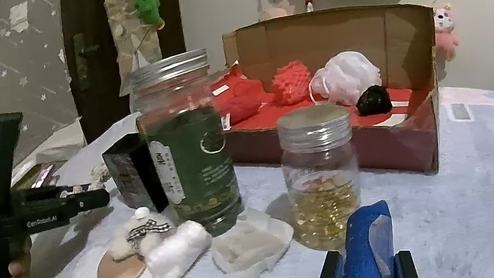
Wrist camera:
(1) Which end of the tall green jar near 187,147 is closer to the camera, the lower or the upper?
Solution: upper
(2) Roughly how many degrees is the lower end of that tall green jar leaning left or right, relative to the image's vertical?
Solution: right by 18°
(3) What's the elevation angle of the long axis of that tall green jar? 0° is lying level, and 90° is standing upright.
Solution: 85°
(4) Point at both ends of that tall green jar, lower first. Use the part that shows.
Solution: 222,233 and 164,58
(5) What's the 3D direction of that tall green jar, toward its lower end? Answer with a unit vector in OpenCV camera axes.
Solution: [0.27, 0.92, 0.27]
